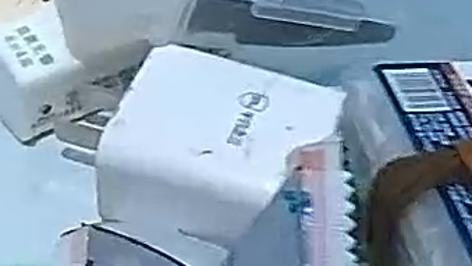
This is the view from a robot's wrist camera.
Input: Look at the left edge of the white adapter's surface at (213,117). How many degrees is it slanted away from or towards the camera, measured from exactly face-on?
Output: Towards by 5°
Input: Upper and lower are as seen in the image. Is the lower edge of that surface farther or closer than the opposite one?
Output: Closer
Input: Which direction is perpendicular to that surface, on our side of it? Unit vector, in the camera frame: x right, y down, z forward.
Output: (0.08, -0.67, -0.74)
